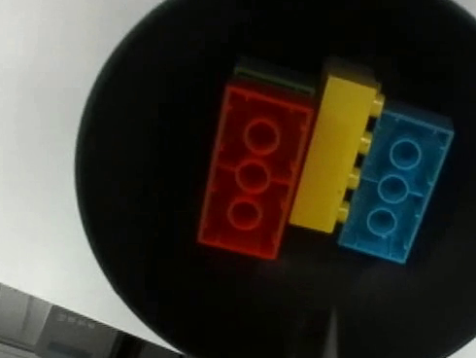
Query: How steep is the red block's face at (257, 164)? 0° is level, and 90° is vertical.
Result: 2 degrees
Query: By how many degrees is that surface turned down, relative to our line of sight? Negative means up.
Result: 25
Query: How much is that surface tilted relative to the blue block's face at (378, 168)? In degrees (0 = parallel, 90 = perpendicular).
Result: 11 degrees
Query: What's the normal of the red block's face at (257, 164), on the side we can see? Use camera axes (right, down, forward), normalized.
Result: x=-0.13, y=0.45, z=-0.89
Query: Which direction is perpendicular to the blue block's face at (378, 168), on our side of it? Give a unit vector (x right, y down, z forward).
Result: x=-0.29, y=0.36, z=-0.89
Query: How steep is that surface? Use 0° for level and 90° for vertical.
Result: 11 degrees
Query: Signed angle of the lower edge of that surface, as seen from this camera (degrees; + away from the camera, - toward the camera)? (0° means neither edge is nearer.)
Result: 20
